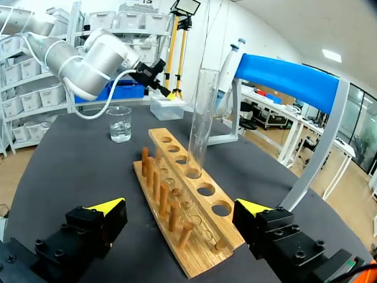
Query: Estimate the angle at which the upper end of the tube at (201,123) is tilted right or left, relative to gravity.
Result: Left by 1°.
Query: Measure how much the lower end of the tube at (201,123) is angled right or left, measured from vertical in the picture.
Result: Left by 9°.
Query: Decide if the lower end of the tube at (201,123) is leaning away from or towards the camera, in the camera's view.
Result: Away from the camera.
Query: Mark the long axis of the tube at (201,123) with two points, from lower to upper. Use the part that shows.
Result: (192,178) and (209,69)
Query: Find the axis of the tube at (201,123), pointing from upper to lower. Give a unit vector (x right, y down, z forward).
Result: [-0.12, 0.88, 0.45]
